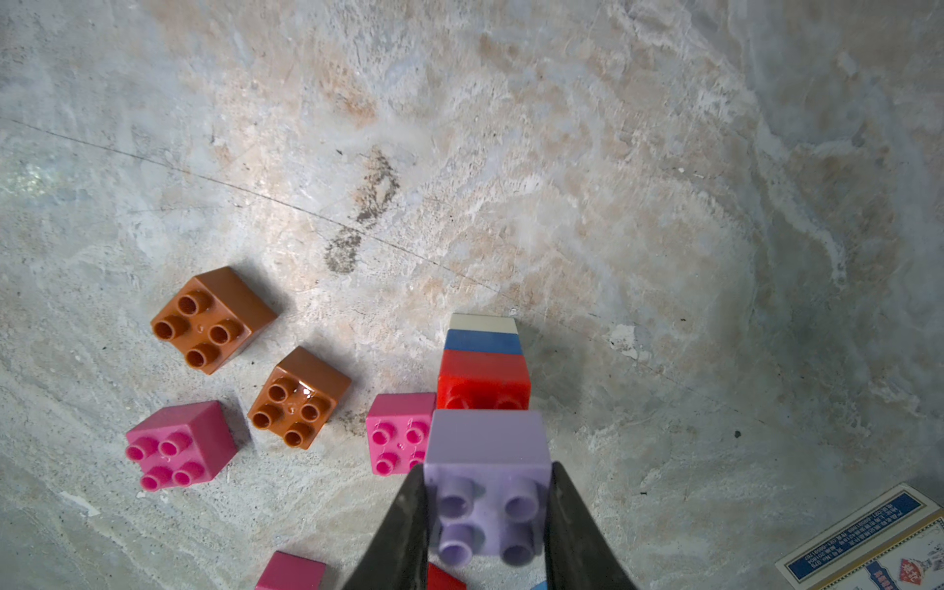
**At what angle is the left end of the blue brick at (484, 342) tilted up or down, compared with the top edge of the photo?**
5° up

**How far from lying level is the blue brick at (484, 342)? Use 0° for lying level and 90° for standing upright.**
7°

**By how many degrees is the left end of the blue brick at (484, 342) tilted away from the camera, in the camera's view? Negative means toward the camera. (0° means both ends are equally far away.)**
3

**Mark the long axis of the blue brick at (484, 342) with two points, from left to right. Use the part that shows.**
(445, 338) and (523, 345)

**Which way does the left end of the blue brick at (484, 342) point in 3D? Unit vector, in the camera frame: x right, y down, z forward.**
[-0.99, -0.08, 0.11]

